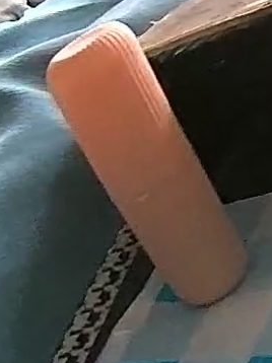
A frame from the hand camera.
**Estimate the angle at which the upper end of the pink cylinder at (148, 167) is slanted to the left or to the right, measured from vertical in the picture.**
29 deg left

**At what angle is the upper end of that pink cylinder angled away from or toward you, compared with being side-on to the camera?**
21 deg toward

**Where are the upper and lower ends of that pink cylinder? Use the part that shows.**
(80, 36) and (223, 296)

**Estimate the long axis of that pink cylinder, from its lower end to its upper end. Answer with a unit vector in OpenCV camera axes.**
(-0.50, -0.80, -0.35)

